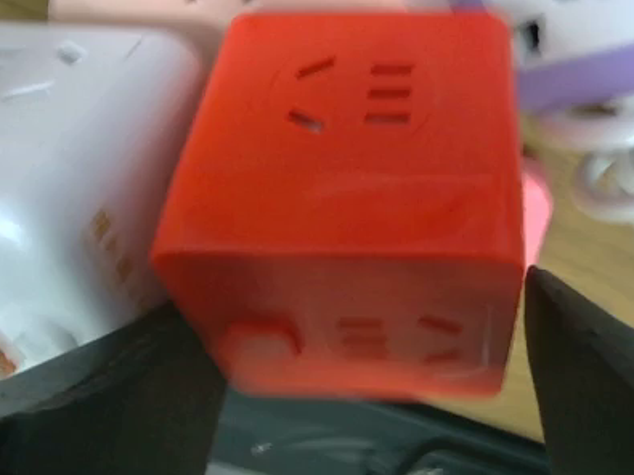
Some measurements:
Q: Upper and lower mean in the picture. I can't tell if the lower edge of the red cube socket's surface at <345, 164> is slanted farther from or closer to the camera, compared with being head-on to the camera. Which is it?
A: Closer
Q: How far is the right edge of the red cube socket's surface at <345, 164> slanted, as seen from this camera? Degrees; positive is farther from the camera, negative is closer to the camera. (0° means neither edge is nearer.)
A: -4
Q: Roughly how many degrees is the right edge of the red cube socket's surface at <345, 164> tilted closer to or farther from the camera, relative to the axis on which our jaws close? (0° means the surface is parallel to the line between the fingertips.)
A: 2° farther
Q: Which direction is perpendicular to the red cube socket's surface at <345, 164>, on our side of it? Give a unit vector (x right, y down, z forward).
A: x=-0.09, y=-0.55, z=-0.83
